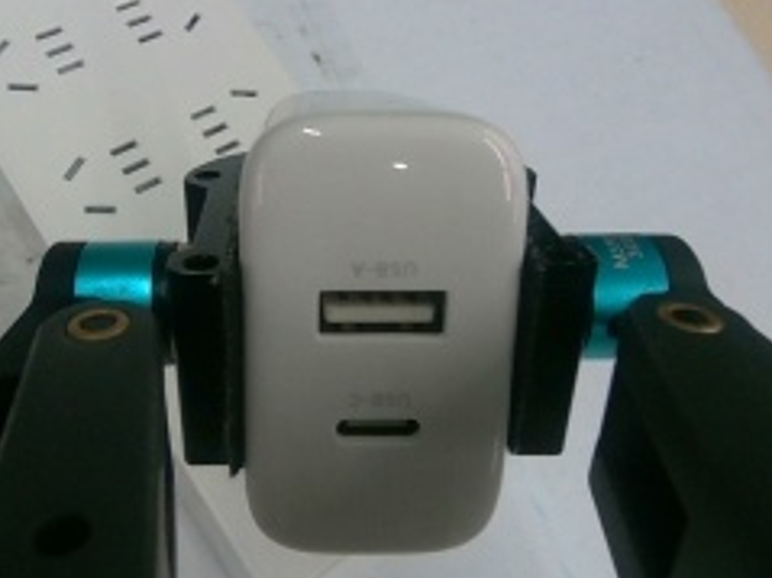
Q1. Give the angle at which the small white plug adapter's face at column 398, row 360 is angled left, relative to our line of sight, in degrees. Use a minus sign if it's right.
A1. -8

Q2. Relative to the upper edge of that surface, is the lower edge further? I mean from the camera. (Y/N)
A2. Y

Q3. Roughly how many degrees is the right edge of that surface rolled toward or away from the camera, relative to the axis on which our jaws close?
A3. Toward by 1°.

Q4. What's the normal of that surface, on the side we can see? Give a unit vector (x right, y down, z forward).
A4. x=0.12, y=0.29, z=-0.95

